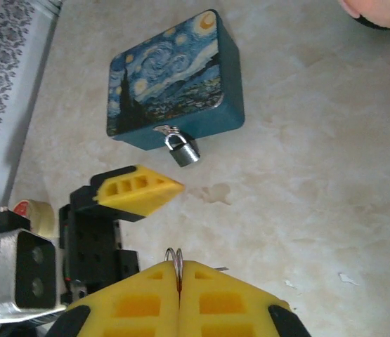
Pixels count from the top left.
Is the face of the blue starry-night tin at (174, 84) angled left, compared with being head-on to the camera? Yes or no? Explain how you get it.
Normal (right, down, forward): [-0.49, -0.21, -0.85]
Result: Yes.
